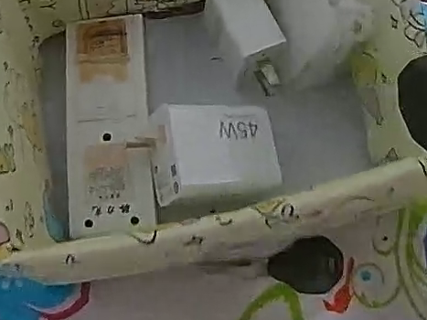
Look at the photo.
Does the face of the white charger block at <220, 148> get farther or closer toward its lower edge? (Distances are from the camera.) Closer.
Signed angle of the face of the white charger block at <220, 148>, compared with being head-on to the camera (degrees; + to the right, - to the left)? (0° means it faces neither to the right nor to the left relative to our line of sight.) 27
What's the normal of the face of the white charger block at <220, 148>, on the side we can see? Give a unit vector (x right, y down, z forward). [0.42, -0.31, -0.85]
